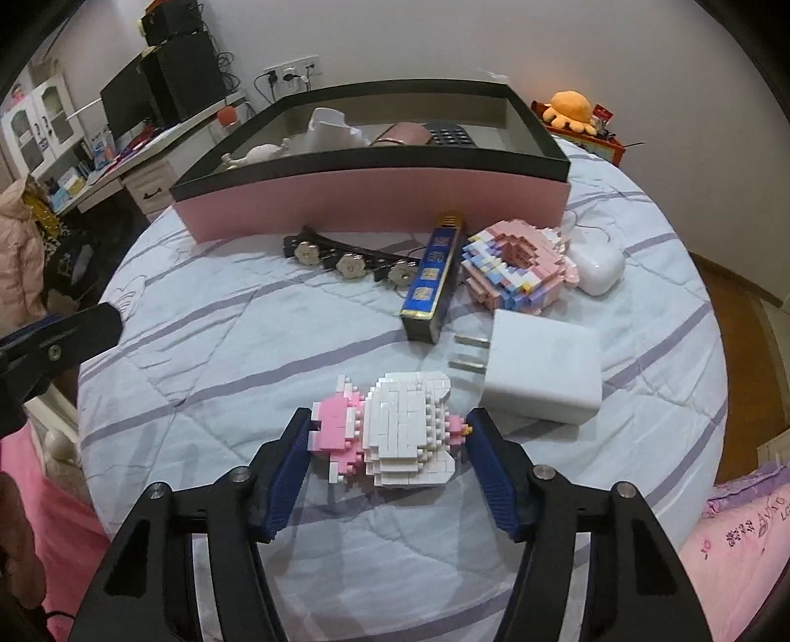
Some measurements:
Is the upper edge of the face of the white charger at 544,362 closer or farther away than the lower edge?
farther away
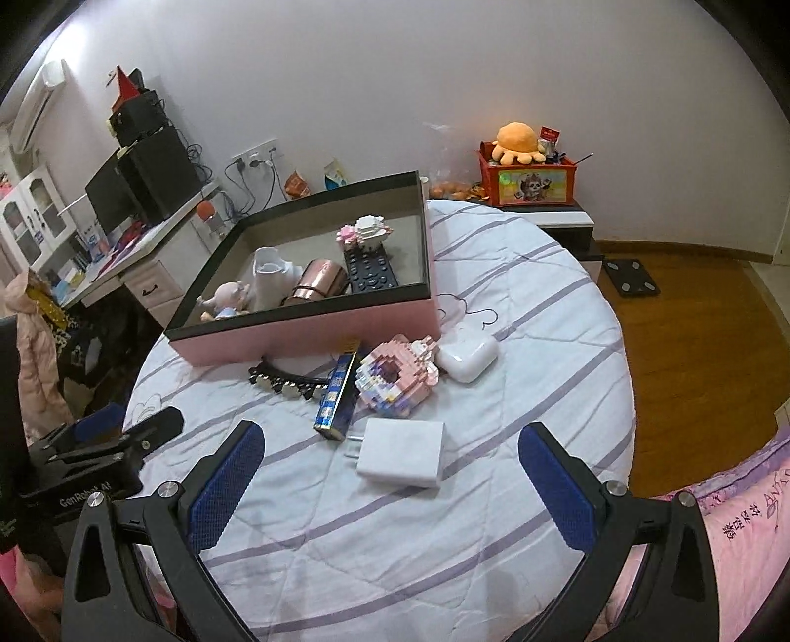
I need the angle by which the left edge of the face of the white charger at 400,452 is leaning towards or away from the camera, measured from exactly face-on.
away by 13 degrees
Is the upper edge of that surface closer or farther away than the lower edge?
farther away
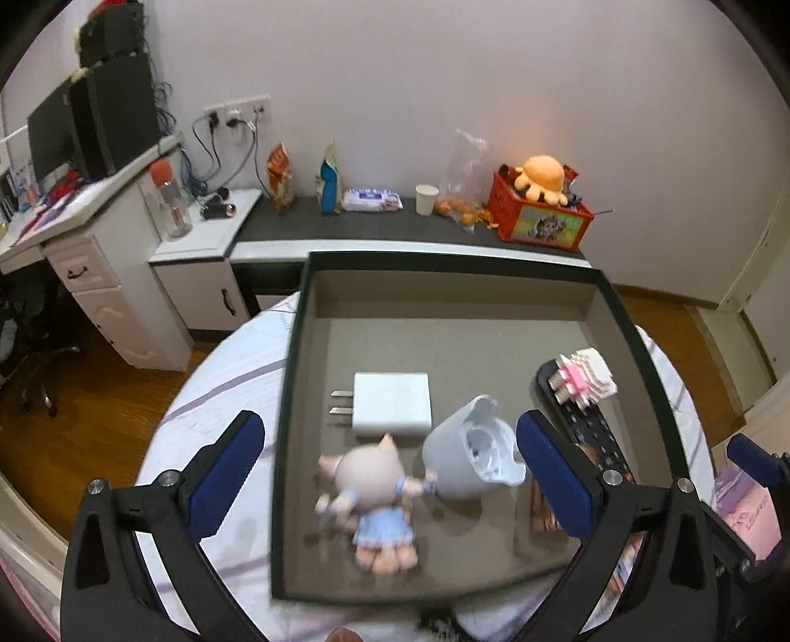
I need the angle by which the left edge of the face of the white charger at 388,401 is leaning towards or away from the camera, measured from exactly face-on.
towards by 4 degrees
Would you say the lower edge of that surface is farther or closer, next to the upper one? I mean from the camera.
closer
